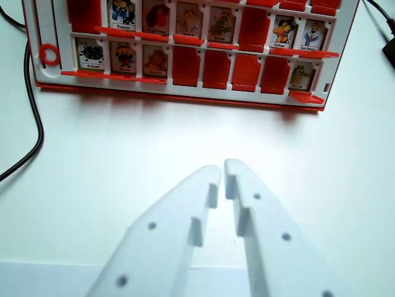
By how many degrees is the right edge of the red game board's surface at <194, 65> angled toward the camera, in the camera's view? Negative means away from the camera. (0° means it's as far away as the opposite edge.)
-2

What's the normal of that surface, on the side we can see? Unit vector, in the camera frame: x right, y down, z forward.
[0.05, 0.45, -0.89]

